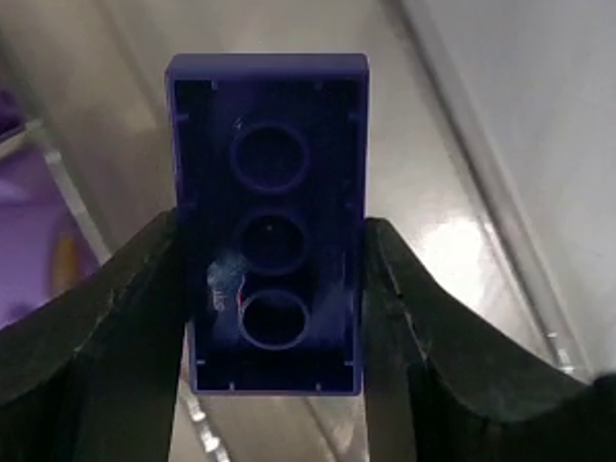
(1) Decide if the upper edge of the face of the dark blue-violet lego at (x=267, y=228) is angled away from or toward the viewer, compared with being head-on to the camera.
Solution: toward
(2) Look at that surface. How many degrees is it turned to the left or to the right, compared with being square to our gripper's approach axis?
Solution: right by 1°
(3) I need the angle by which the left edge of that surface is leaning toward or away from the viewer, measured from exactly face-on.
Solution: away by 3°
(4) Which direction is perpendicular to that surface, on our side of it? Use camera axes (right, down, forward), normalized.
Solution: [0.00, 0.43, -0.90]
